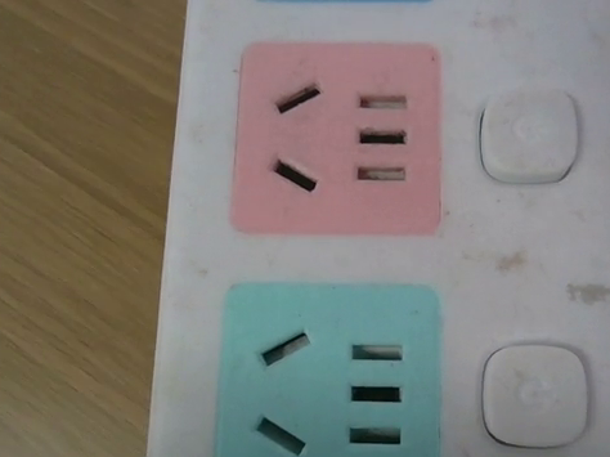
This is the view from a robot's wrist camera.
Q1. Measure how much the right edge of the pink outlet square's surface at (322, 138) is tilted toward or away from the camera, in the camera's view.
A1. 9 degrees toward the camera

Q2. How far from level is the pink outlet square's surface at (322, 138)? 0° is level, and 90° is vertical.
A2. 2 degrees

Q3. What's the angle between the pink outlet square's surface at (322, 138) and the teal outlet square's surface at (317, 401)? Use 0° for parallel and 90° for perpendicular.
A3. 1 degree

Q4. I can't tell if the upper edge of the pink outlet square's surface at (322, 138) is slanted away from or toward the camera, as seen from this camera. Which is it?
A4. Away from the camera

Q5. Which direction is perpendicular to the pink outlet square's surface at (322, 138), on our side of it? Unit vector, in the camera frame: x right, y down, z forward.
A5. [-0.18, -0.32, -0.93]

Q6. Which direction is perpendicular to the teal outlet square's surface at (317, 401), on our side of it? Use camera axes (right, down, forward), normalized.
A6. [-0.18, -0.30, -0.94]

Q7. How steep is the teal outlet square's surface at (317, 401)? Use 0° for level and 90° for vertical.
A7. 2 degrees

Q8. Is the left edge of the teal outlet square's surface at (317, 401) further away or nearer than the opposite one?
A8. Further away

